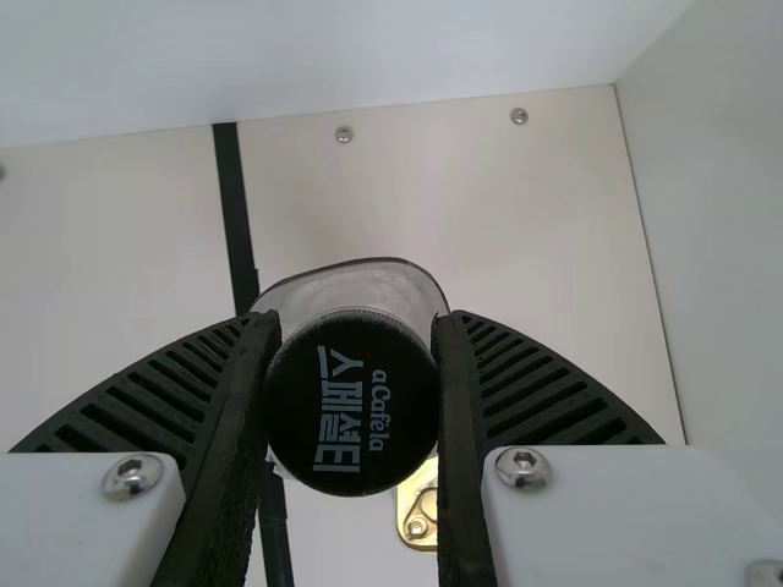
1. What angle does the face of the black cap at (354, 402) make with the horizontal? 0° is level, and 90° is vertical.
14 degrees
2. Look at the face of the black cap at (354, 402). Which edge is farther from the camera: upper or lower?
lower
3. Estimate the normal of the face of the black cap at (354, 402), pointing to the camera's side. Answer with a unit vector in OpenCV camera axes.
[0.04, 0.13, -0.99]
